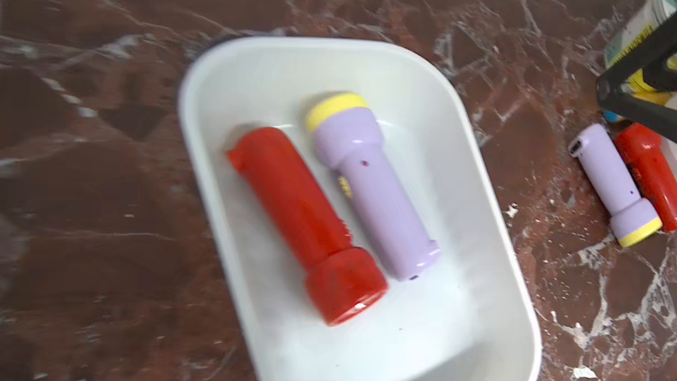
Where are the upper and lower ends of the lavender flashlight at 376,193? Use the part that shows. 328,98 and 418,276
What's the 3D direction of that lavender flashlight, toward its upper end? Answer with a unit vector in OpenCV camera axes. (-0.44, -0.88, 0.19)
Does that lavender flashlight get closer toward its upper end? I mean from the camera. no
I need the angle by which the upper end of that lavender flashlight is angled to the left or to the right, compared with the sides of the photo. to the left by 27 deg
